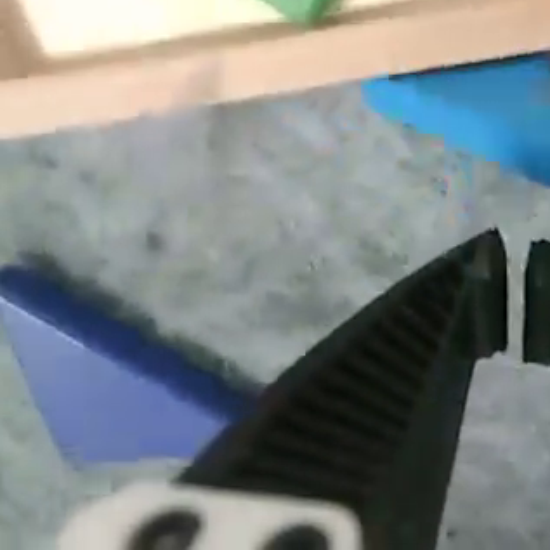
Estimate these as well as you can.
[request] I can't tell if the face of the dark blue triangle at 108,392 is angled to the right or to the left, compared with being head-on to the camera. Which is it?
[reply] to the left
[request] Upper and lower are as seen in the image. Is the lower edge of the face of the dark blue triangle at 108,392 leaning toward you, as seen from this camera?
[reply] nope
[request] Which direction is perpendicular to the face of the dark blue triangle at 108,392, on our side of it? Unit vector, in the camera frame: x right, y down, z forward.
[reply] x=-0.33, y=0.54, z=-0.78
